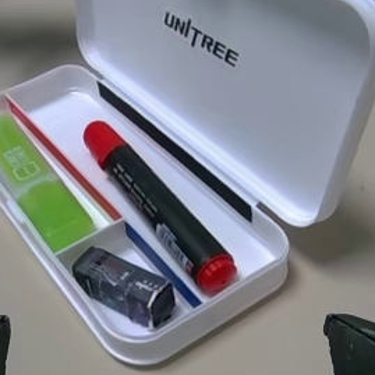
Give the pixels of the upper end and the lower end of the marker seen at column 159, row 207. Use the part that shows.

column 90, row 124 and column 225, row 287

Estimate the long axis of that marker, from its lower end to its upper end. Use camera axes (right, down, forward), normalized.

x=-0.51, y=-0.55, z=0.66

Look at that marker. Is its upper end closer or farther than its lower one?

farther

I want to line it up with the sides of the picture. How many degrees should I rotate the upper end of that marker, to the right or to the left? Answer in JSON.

{"turn": "right", "degrees": 40}

